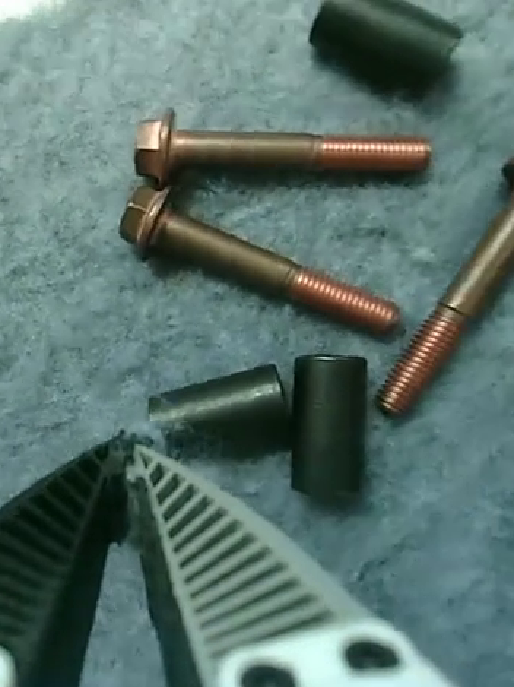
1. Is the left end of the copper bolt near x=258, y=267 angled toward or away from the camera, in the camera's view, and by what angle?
0 degrees.
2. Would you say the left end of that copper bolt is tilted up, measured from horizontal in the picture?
Yes.
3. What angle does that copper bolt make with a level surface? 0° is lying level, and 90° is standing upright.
4 degrees.
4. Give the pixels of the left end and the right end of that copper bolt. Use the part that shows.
x=123, y=213 and x=399, y=323
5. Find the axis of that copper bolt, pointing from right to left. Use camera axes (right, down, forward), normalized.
x=-0.92, y=-0.38, z=-0.04
